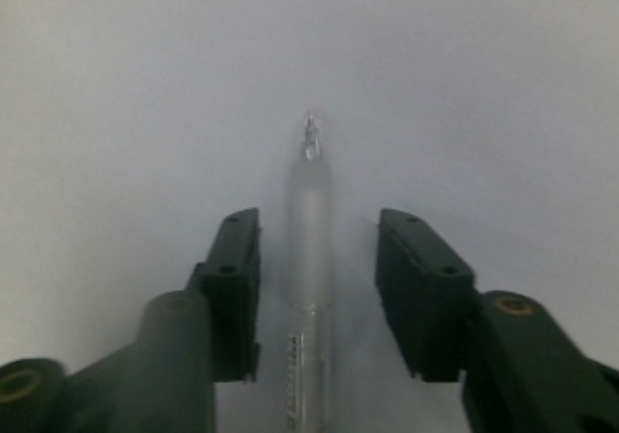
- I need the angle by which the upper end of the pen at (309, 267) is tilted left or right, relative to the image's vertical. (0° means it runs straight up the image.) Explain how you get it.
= Ends: upper (310, 116); lower (309, 432)
Result: 0°
